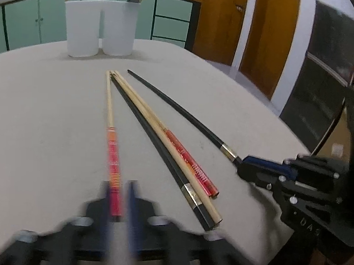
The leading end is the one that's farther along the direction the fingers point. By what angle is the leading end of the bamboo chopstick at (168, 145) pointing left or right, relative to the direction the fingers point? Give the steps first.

Ends: upper (112, 71); lower (219, 222)
Axis, lower to upper (right, down, forward): (-0.52, -0.64, 0.56)
Fingers: (-0.32, -0.23, 0.92)
Result: left by 21°

